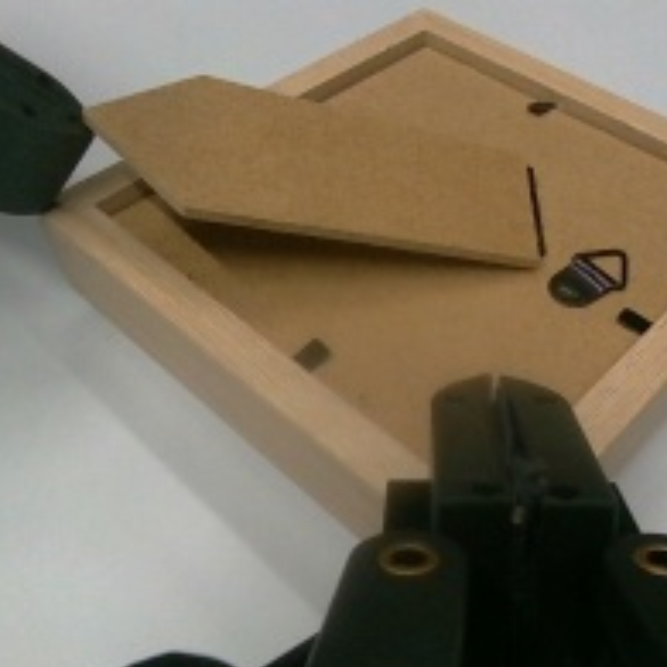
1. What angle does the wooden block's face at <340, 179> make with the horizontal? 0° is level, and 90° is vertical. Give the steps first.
Normal (right, down, forward): (0.21, -0.62, -0.75)
Up: (-0.07, -0.68, -0.73)
Result: 16°
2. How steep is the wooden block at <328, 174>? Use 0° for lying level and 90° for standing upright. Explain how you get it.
Ends: right <548, 220>; left <86, 125>
Axis, left to right (right, down, forward): (0.98, 0.14, 0.15)
Up: (-0.07, -0.68, -0.73)
Result: 16°
